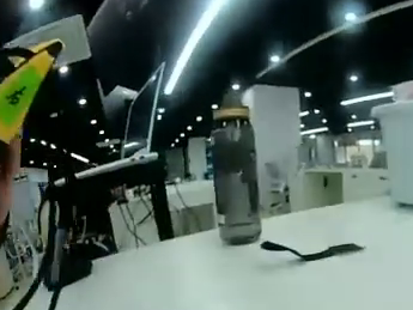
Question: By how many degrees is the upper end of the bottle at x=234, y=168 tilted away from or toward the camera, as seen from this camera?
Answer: away by 2°

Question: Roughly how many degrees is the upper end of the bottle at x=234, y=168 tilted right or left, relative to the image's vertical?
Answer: left by 3°

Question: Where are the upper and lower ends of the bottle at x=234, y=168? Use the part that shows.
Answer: x=232, y=92 and x=240, y=244

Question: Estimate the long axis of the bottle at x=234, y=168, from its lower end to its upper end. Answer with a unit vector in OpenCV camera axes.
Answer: (-0.07, -0.99, 0.09)

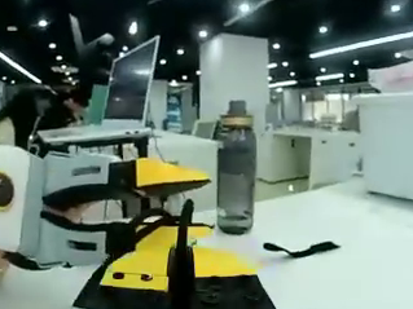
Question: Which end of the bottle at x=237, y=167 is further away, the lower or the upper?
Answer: lower

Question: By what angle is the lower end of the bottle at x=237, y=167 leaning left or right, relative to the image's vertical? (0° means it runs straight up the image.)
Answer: left by 1°

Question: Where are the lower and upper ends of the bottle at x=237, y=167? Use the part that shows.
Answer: x=234, y=233 and x=237, y=101

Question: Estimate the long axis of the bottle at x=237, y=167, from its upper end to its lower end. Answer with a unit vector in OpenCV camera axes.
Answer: (-0.01, 0.99, 0.11)

